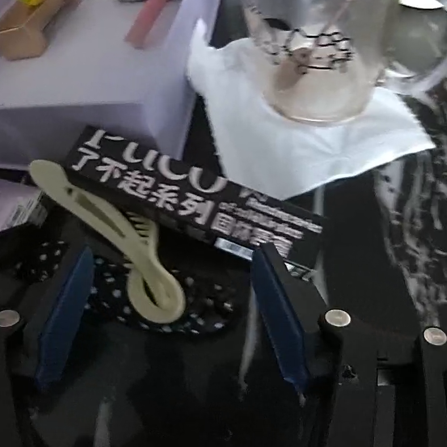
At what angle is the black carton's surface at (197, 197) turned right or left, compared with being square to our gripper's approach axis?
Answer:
0°.
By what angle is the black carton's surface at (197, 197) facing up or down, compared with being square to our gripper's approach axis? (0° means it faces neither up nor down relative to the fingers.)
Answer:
45° up.
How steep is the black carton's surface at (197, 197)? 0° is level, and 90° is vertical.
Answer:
14°.
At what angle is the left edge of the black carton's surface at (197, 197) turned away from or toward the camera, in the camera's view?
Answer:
4° toward the camera.
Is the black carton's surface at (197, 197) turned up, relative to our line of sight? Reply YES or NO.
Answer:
YES
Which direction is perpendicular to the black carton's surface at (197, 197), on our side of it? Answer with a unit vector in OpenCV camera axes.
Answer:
x=0.14, y=-0.34, z=-0.93
